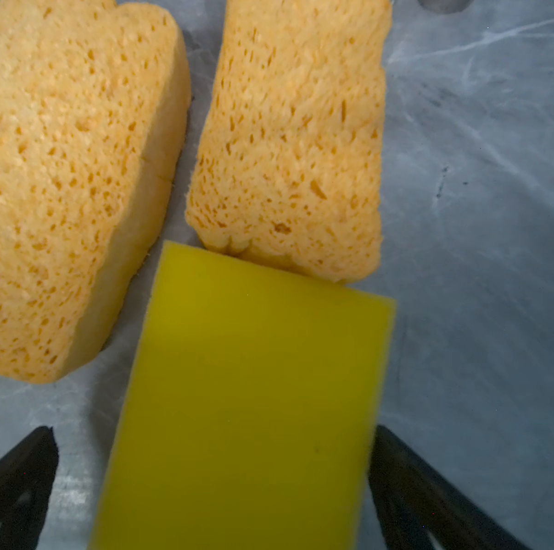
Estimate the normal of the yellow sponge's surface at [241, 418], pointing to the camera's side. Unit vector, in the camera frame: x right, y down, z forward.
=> [0.22, -0.08, -0.97]
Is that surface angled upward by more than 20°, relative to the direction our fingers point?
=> yes
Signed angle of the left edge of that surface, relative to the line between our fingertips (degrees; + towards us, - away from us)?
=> 1
